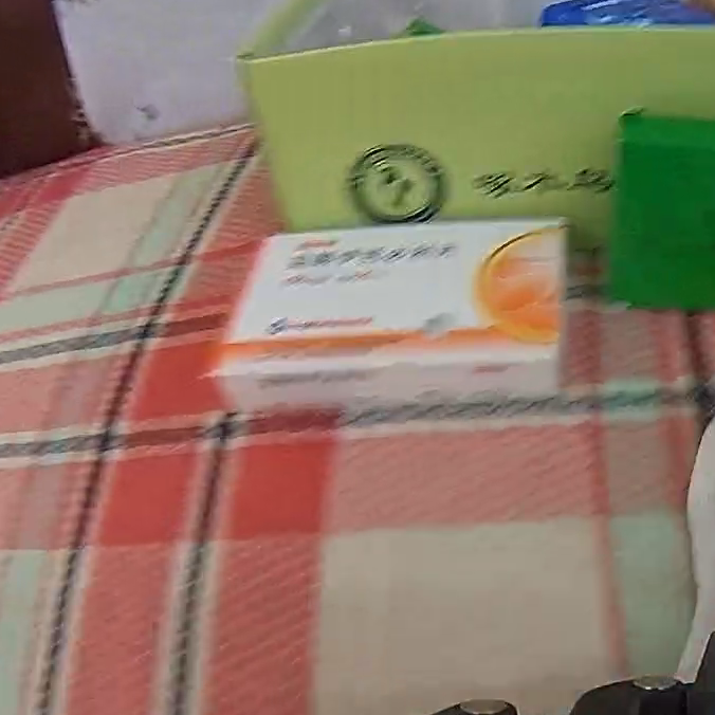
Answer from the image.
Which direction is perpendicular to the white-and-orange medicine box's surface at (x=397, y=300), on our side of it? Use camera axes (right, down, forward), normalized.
(-0.24, -0.66, -0.72)

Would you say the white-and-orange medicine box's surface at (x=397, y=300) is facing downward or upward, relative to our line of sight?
up

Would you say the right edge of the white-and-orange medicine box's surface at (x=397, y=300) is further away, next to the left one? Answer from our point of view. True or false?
false

